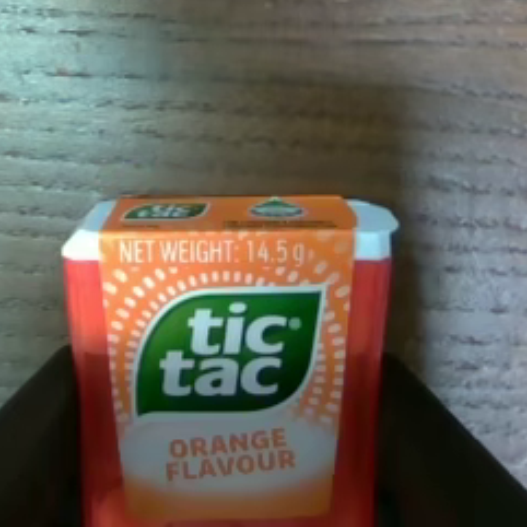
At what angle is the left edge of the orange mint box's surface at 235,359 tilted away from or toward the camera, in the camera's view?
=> Toward by 1°.
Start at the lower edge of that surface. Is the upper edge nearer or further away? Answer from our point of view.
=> Nearer.
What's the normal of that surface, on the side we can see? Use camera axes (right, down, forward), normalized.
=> x=0.06, y=0.28, z=-0.96
